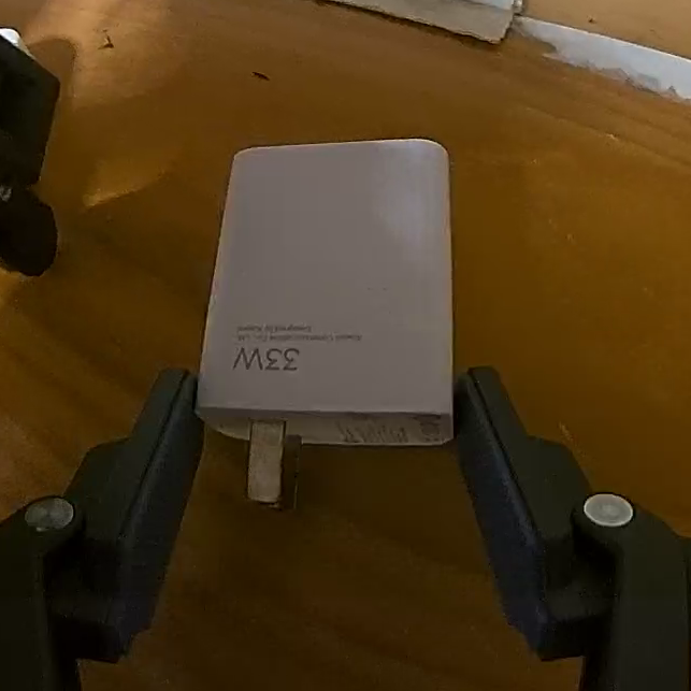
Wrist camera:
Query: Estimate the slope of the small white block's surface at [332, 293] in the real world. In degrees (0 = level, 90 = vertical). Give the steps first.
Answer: Normal (right, down, forward): [-0.16, -0.36, -0.92]
Up: [-0.11, -0.33, -0.94]
Result: 3°
